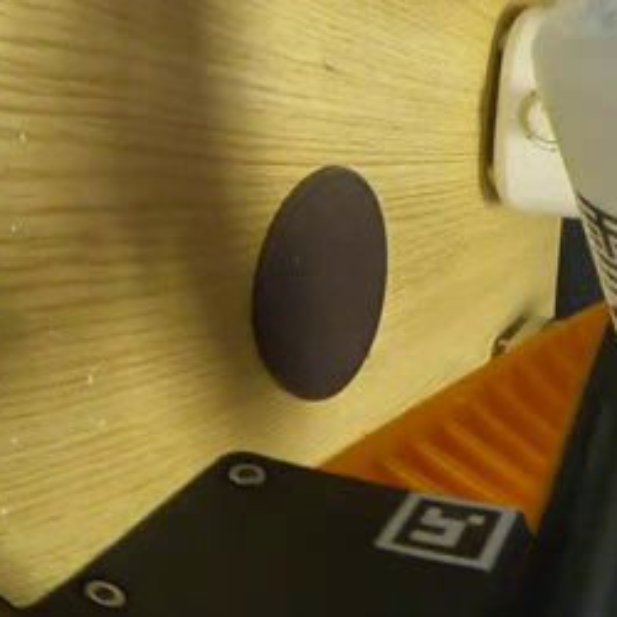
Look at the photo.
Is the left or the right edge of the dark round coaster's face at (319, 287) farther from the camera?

the right edge

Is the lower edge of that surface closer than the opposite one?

no

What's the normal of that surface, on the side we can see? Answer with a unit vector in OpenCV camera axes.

(0.79, 0.26, -0.56)

